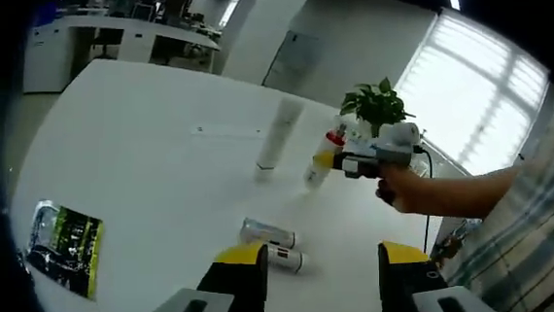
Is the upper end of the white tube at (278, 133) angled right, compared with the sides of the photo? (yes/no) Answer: Yes
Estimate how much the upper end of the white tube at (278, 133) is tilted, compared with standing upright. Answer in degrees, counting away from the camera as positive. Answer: 3
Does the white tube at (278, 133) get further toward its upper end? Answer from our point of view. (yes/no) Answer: No
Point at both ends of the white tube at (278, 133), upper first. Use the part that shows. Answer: (295, 97) and (262, 170)
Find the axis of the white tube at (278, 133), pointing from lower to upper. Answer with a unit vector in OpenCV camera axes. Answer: (0.38, -0.82, -0.43)
